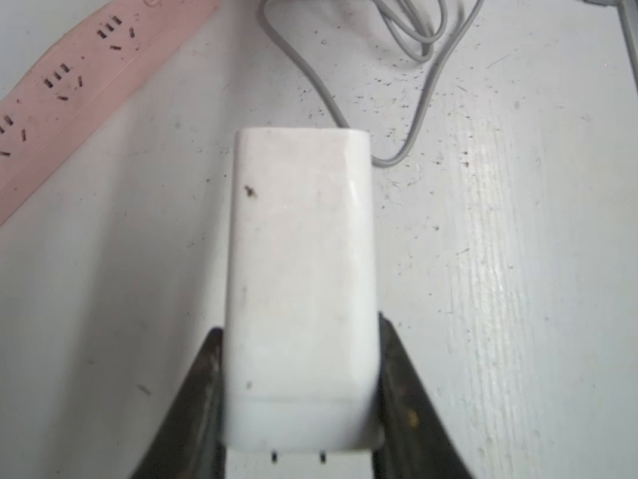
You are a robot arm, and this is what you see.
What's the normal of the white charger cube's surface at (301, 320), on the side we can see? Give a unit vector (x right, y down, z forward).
[0.05, -0.07, -1.00]
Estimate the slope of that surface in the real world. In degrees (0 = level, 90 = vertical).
2 deg
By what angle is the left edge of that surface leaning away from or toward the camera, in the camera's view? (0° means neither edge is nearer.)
0 deg
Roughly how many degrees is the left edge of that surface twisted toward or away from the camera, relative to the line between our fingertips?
away by 1 deg
